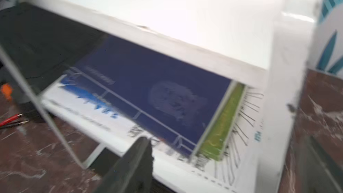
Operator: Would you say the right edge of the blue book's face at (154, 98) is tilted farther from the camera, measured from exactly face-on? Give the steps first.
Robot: Normal (right, down, forward): [-0.20, -0.57, -0.80]
Result: no
